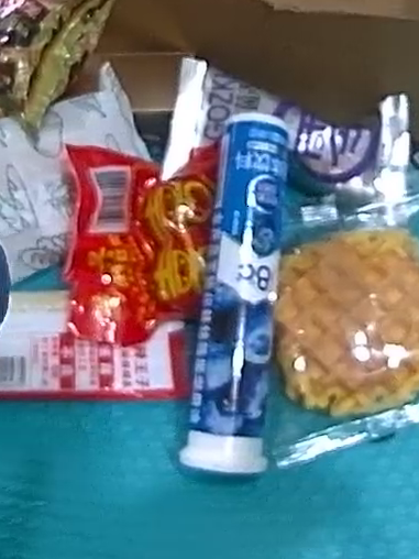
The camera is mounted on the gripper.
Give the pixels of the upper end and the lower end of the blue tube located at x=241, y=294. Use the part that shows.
x=260, y=113 and x=223, y=474

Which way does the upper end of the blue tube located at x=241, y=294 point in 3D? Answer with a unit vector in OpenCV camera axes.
[0.12, -0.98, 0.14]

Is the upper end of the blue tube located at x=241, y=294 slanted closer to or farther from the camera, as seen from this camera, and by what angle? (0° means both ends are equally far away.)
8 degrees farther

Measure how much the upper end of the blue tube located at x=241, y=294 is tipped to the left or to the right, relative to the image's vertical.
6 degrees right

